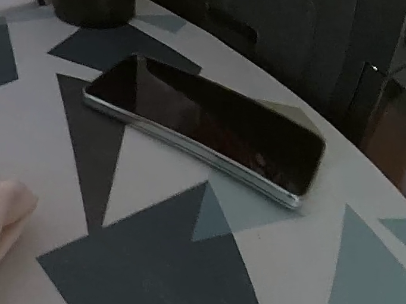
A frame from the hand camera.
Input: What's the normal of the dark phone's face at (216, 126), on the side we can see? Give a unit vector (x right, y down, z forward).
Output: [0.16, -0.74, -0.65]
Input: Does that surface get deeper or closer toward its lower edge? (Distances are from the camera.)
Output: closer
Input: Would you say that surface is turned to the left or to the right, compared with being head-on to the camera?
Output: right
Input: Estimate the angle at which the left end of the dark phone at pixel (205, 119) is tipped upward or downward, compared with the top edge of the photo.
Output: 25° up
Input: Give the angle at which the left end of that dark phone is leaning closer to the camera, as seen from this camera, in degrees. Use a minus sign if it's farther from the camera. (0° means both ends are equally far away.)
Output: -17
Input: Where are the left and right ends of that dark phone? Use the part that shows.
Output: (89, 71) and (314, 178)
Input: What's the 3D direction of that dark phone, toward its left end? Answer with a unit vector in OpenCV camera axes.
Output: [-0.88, -0.41, 0.24]
